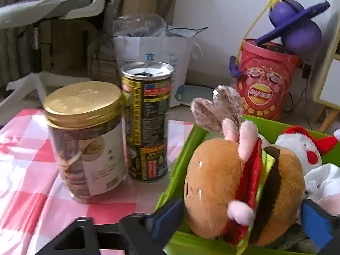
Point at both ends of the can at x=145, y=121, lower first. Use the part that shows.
x=149, y=181 and x=144, y=61
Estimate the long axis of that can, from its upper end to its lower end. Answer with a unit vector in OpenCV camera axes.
x=-0.01, y=0.86, z=0.50
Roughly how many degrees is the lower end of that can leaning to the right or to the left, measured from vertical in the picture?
To the right by 2 degrees
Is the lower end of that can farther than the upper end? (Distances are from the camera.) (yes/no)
Yes
